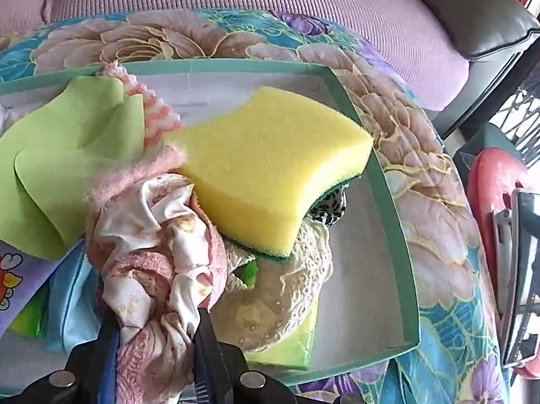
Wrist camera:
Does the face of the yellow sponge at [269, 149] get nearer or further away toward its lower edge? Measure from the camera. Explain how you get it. Normal (right, down, forward): x=0.11, y=-0.67, z=-0.74
Result: Nearer
